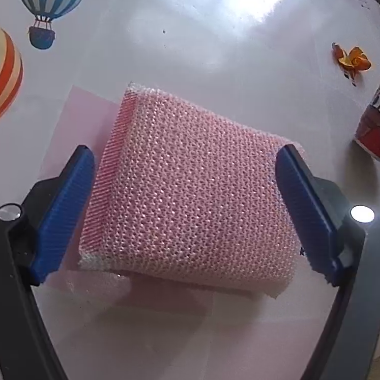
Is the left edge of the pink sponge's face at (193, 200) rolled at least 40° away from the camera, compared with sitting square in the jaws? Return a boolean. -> false
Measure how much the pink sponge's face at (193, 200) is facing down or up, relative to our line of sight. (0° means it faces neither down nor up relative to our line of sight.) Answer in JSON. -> {"direction": "up", "degrees": 13}
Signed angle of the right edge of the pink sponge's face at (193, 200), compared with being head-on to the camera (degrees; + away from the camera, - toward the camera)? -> 25
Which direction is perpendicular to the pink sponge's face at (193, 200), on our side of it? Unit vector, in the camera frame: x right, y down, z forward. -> (0.40, -0.24, -0.89)
